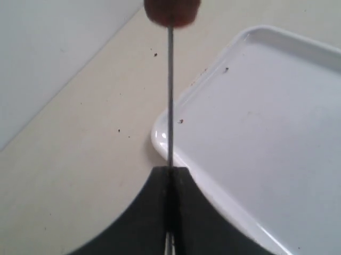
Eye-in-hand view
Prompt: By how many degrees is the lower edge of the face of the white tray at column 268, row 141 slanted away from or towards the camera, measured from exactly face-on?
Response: 25 degrees towards

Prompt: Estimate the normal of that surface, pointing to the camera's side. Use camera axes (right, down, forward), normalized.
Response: (-0.37, -0.46, -0.81)

